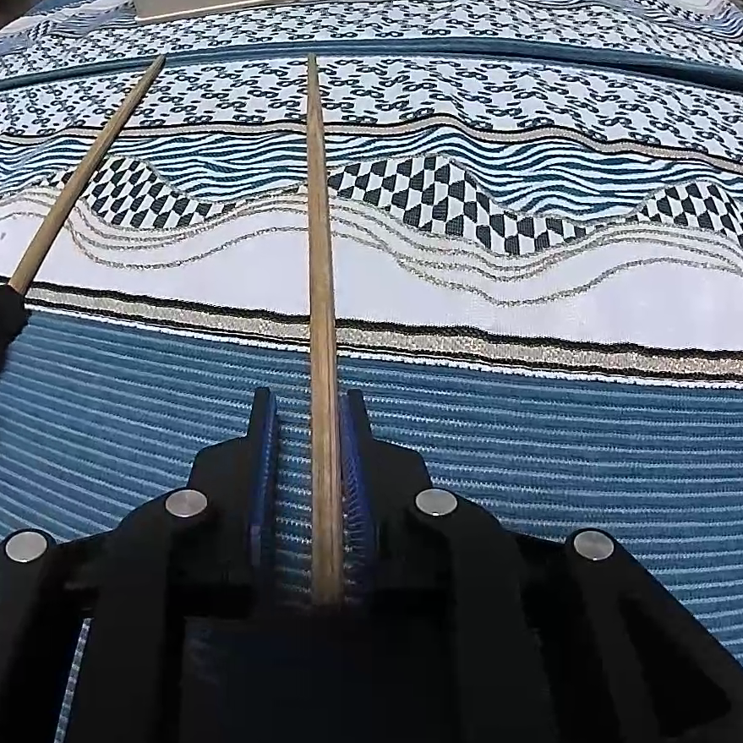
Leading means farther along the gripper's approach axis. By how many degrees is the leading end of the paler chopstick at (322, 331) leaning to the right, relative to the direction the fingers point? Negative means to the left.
0
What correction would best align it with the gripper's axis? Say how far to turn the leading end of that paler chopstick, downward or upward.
turn it 36 deg down
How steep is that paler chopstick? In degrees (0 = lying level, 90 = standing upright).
0 deg
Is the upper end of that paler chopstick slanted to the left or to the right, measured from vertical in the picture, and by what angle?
2 deg left
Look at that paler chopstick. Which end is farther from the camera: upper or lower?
upper
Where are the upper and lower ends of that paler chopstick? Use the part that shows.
(311, 55) and (329, 605)
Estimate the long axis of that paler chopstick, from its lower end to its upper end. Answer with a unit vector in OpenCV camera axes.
(-0.08, -0.87, 0.48)
